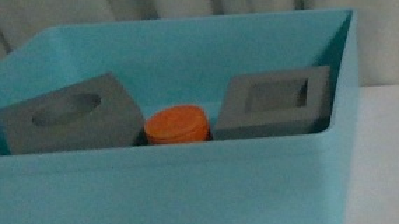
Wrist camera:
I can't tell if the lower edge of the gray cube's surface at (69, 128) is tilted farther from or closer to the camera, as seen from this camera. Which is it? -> closer to the camera
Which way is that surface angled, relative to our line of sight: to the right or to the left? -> to the left
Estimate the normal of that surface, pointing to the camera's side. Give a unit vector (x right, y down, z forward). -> (-0.25, -0.82, -0.52)
